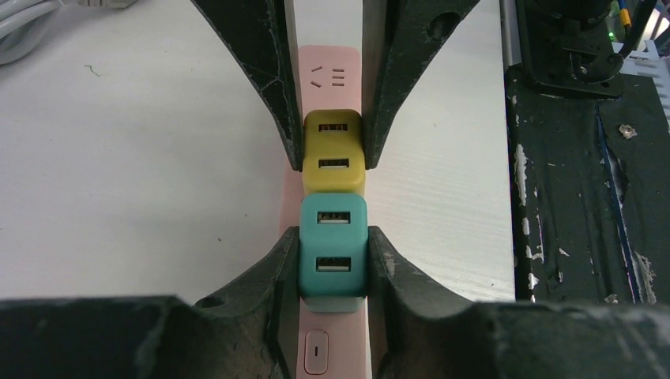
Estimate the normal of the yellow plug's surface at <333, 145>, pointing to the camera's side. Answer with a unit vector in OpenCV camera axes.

x=-0.03, y=-0.42, z=-0.91

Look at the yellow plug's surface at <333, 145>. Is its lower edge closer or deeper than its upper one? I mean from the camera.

closer

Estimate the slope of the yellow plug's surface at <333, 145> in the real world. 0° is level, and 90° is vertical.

4°

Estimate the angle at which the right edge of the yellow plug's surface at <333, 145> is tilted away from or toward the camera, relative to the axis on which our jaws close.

1° toward

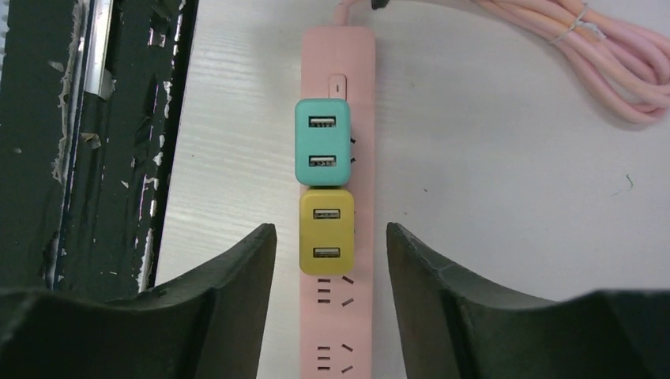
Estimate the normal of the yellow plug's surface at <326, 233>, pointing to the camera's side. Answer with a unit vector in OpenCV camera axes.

x=0.04, y=0.02, z=-1.00

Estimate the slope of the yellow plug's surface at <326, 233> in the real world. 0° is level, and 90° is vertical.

3°

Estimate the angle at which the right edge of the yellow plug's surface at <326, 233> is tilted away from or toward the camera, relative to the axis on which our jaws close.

2° away

